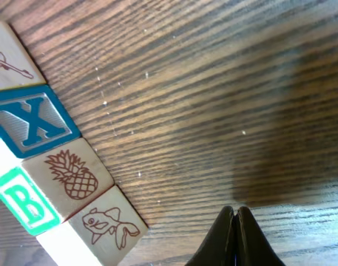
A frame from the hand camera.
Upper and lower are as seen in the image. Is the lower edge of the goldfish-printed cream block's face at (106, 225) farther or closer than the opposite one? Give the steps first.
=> Normal (right, down, forward): x=0.66, y=-0.40, z=-0.63
Result: Closer.
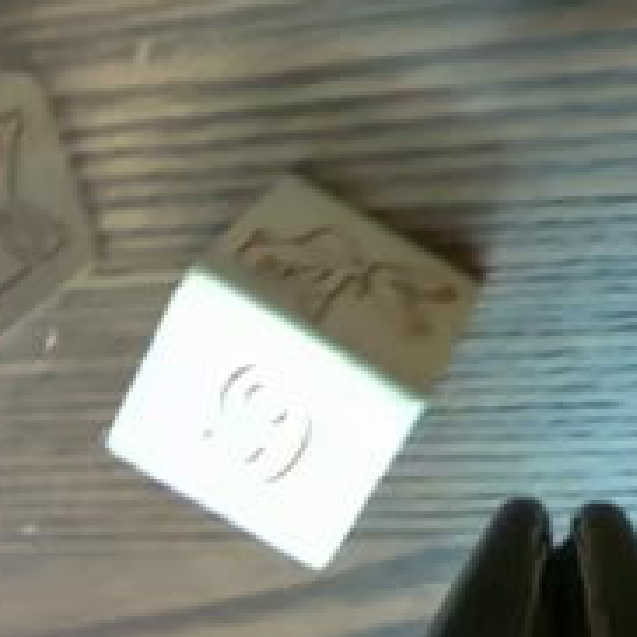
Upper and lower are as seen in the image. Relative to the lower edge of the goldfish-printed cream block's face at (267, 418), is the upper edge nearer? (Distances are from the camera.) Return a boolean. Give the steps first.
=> Normal (right, down, forward): x=-0.34, y=0.42, z=-0.84
Result: True
